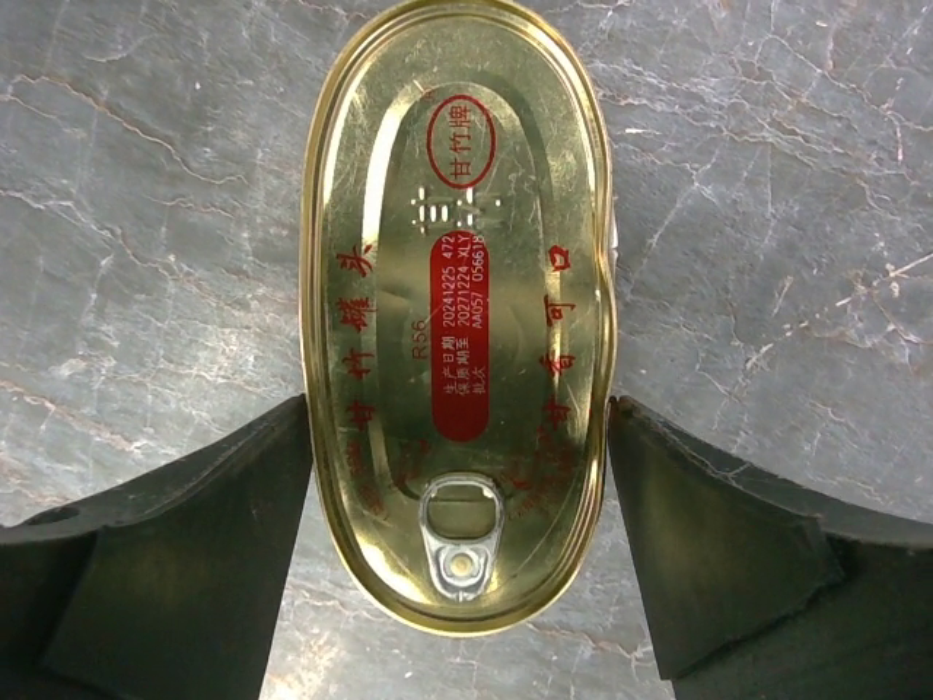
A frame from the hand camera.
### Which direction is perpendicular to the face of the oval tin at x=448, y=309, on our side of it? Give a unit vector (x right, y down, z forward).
[0.02, 0.16, -0.99]

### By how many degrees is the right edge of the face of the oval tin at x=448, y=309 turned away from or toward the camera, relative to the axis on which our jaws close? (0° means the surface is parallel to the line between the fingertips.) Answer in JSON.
{"direction": "away", "degrees": 1}

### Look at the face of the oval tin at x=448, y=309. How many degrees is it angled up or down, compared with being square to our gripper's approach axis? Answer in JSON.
{"direction": "up", "degrees": 42}

